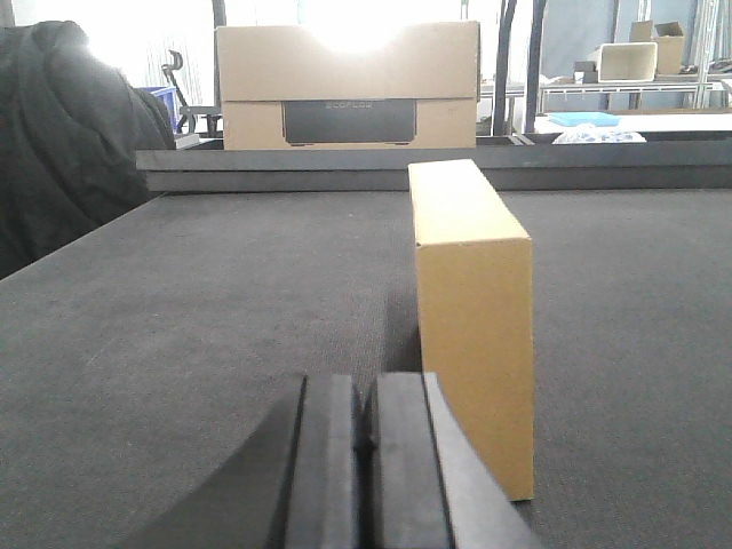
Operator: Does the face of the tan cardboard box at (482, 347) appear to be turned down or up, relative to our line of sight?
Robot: down
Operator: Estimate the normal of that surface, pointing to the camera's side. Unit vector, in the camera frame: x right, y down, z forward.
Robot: x=-0.03, y=0.36, z=-0.93
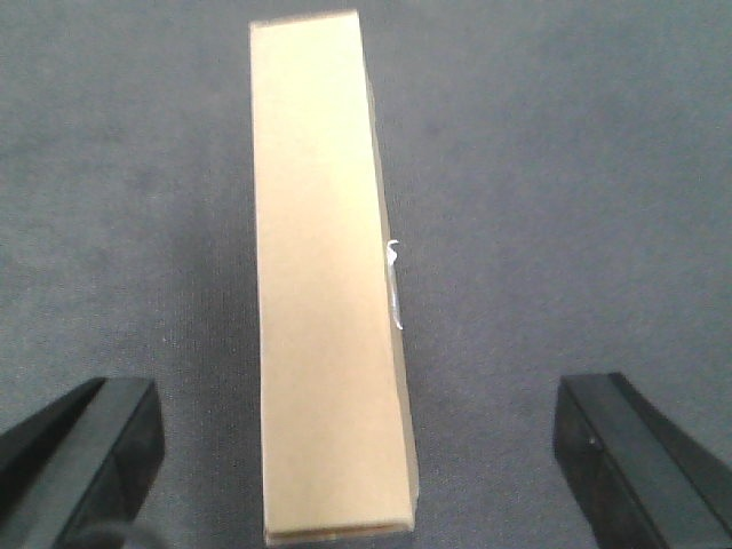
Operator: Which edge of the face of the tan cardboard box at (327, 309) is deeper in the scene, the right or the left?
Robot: the left edge
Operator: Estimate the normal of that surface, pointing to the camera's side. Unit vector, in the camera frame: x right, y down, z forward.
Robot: x=-0.08, y=-0.29, z=-0.95
